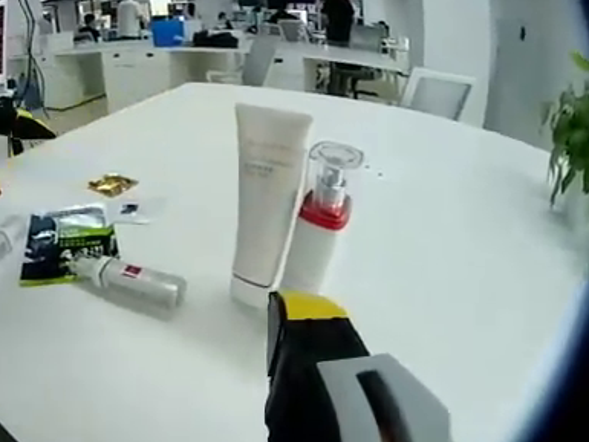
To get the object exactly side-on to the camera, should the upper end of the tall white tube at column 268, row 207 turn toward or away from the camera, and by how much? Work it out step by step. Ends: upper column 273, row 105; lower column 251, row 308
Axis, lower to upper (right, down, forward): [0.13, -0.86, -0.50]
Result: Turn it 31 degrees away from the camera.
